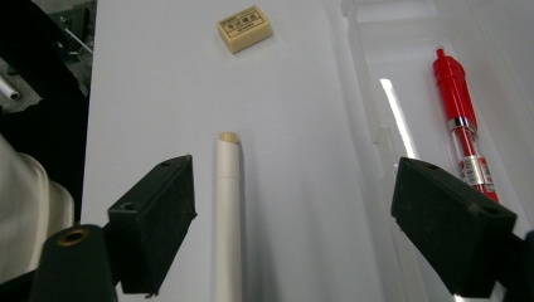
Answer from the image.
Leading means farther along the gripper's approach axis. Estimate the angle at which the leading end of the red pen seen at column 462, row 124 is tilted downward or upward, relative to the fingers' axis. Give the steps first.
Ends: upper column 440, row 48; lower column 483, row 203
Axis, lower to upper (right, down, forward): (0.04, -0.92, 0.39)
Fingers: (-0.01, -0.29, 0.96)
Result: up by 50°

